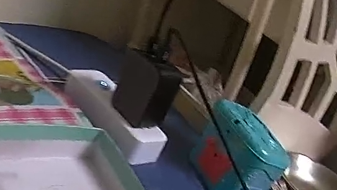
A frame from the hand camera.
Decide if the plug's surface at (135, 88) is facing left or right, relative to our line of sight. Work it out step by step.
Normal (right, down, forward): [-0.57, 0.03, -0.82]
Result: left
